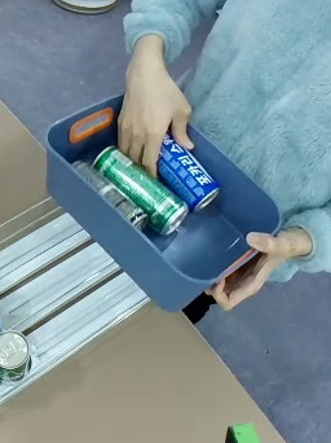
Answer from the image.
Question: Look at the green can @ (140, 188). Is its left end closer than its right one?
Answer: No

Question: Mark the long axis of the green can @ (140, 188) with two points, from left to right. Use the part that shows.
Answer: (100, 153) and (180, 224)

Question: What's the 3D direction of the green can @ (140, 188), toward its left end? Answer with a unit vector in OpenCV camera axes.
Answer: [-0.73, -0.67, 0.17]

